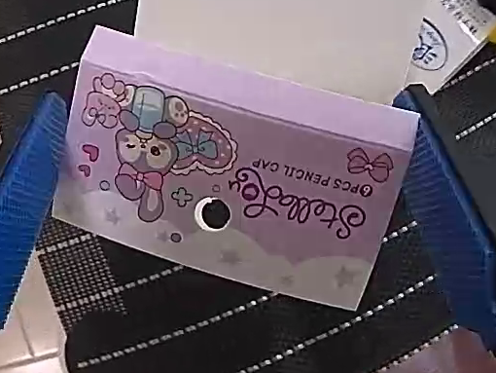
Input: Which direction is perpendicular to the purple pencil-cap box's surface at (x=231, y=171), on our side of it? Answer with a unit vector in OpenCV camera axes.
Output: (-0.14, 0.32, -0.94)
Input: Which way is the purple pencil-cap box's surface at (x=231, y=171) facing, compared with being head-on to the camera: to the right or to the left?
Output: left
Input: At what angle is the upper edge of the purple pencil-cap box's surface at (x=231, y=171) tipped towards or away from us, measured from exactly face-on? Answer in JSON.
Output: {"direction": "towards", "degrees": 17}
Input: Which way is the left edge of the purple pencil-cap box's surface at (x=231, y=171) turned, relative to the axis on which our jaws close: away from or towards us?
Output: away
